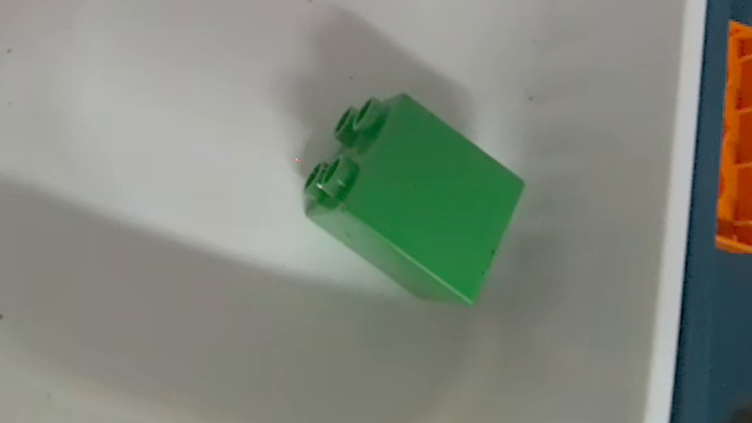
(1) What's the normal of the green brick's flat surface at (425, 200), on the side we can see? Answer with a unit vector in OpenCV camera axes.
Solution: x=0.30, y=-0.06, z=-0.95
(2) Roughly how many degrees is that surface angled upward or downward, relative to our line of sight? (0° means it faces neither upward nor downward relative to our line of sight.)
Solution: Up by 4°
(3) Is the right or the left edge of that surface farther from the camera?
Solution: Right
